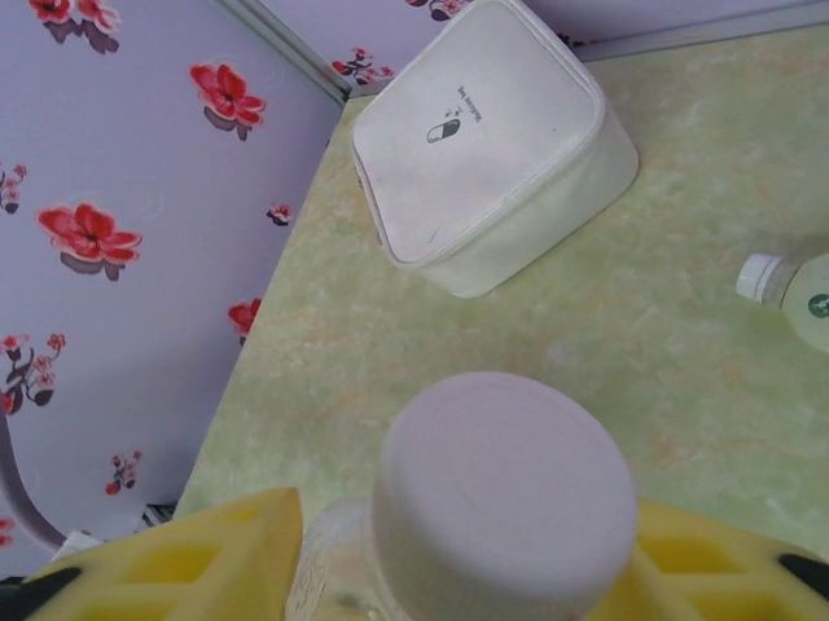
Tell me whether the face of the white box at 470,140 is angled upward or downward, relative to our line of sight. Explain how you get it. Normal (right, down, forward): (-0.62, -0.31, -0.72)
Result: Up
